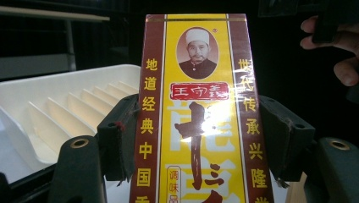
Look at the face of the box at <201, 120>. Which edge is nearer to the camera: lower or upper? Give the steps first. Normal (right, down, forward): x=-0.03, y=-0.37, z=-0.93
Result: the lower edge
